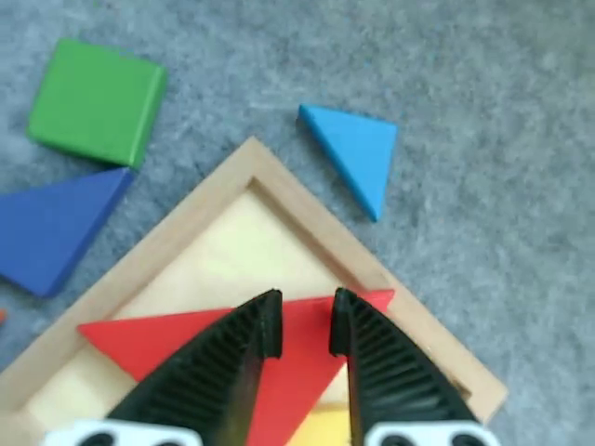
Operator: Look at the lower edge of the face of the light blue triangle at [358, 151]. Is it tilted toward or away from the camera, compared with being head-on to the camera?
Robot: Toward the camera
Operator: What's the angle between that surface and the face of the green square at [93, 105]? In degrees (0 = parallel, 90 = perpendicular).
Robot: 1 degree
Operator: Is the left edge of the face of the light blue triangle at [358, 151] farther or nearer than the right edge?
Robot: Nearer
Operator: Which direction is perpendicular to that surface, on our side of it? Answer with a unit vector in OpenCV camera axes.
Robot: (0.08, -0.10, -0.99)
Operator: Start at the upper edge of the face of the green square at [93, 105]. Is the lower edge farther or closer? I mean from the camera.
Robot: Closer
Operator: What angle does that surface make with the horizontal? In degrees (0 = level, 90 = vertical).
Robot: 0 degrees
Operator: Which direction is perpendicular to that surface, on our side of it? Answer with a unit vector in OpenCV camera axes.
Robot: (0.09, -0.11, -0.99)
